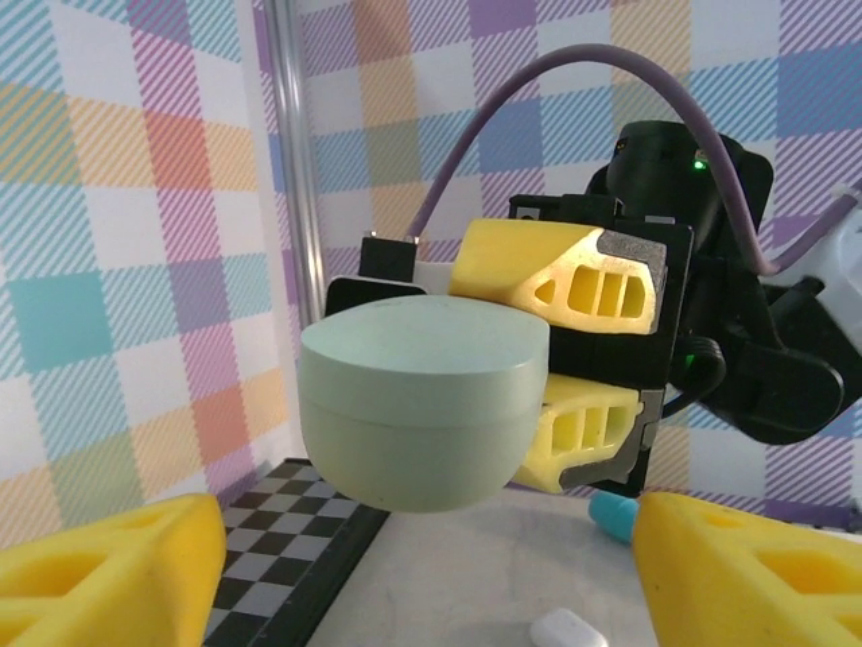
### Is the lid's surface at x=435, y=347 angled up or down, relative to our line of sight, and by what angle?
Up by 70 degrees.

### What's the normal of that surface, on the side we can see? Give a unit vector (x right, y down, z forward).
[0.04, -0.95, -0.30]

